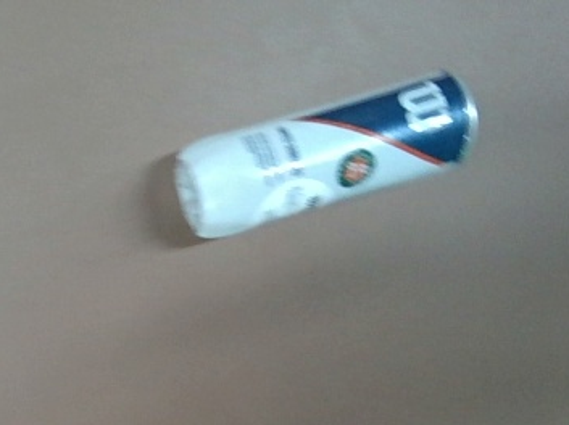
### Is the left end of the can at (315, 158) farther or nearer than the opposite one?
Nearer.

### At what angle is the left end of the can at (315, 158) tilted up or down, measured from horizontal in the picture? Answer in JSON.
{"direction": "down", "degrees": 16}

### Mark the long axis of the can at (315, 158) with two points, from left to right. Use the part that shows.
(179, 198) and (477, 111)

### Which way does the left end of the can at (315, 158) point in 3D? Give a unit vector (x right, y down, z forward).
(-0.91, 0.24, -0.35)

